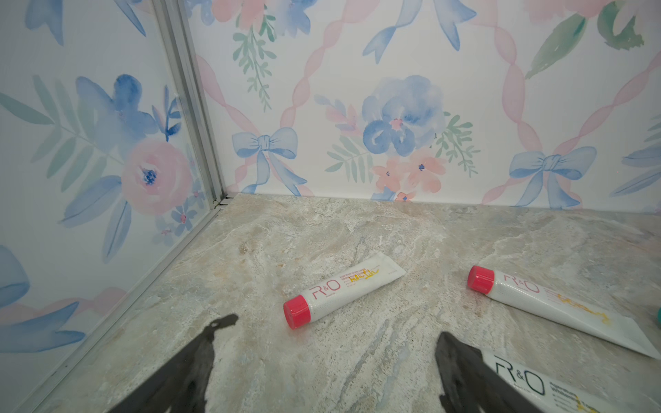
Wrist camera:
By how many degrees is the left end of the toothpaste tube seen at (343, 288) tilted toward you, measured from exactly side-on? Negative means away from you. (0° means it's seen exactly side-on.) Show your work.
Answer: Ends: left (286, 320); right (398, 257)
Axis, right to left (right, down, forward): x=-0.79, y=0.20, z=-0.58
Result: 34
